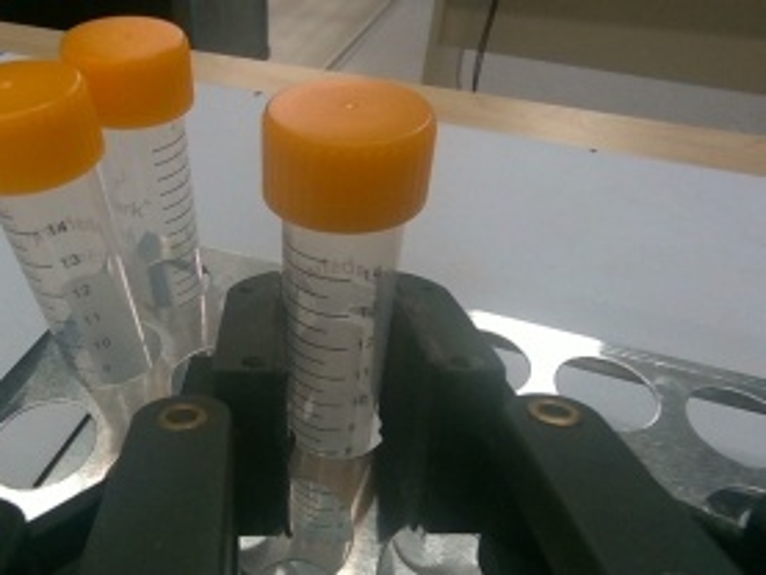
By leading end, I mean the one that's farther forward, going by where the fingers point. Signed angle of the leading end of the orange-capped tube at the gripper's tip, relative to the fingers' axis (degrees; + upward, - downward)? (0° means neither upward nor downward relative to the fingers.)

-61

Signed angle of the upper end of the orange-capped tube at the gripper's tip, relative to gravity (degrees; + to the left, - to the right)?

2

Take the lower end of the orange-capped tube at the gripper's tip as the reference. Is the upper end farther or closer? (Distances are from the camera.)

Closer.

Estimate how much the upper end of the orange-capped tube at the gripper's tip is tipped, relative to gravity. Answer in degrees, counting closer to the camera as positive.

2

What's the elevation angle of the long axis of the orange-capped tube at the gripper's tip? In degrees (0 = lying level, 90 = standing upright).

87°.

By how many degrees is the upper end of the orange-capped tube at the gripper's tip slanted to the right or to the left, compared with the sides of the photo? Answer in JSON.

{"direction": "right", "degrees": 2}

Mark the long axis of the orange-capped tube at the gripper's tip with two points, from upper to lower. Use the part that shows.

<344, 78> and <333, 457>

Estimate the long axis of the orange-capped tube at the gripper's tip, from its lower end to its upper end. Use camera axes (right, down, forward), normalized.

x=0.07, y=-0.73, z=-0.68

